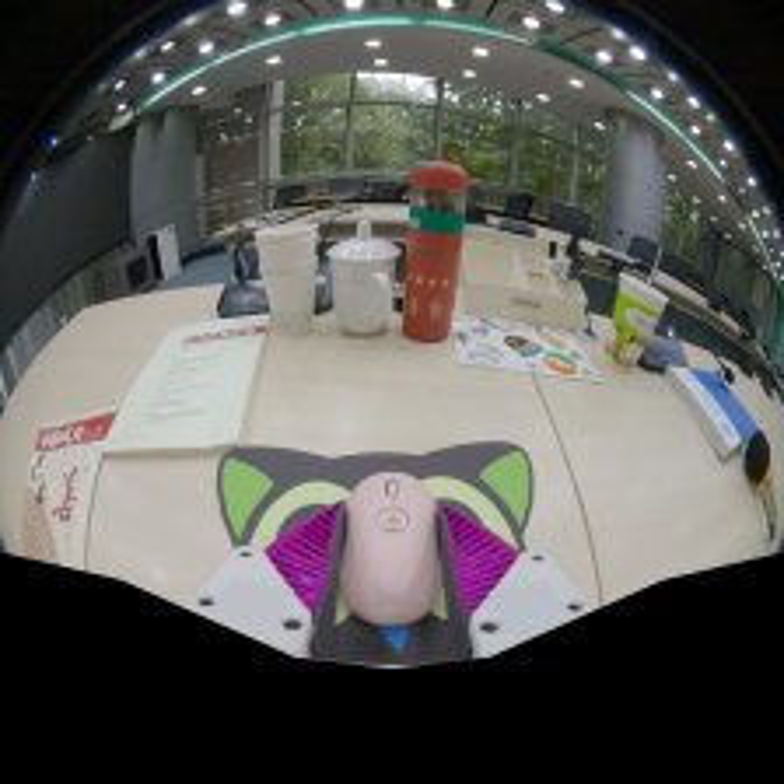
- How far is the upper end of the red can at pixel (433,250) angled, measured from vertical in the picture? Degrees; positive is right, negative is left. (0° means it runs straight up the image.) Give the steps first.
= Ends: upper (441,162); lower (424,341)
Result: 5
